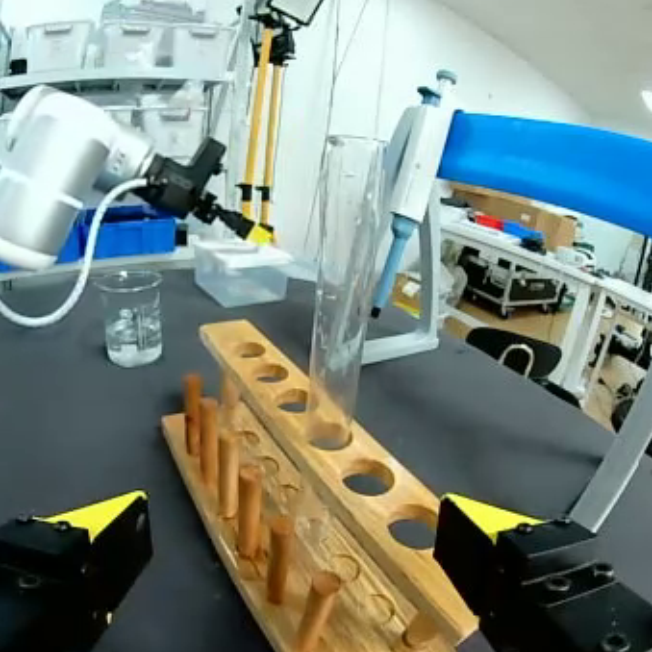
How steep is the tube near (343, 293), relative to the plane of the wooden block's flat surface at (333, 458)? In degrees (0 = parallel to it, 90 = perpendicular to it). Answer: 90°
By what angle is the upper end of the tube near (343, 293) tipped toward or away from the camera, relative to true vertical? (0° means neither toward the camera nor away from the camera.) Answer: Toward the camera by 1°
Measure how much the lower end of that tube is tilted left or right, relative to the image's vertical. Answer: Left by 6°
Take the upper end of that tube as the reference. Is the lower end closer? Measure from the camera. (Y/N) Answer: N
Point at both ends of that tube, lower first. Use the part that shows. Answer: (325, 449) and (358, 137)
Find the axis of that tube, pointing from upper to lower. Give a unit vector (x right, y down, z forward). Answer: (-0.09, 0.91, 0.40)
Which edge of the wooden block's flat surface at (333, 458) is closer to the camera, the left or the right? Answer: The left edge
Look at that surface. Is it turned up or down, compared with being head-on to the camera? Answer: Up
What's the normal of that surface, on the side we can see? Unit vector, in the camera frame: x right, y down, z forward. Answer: (0.09, -0.91, -0.40)
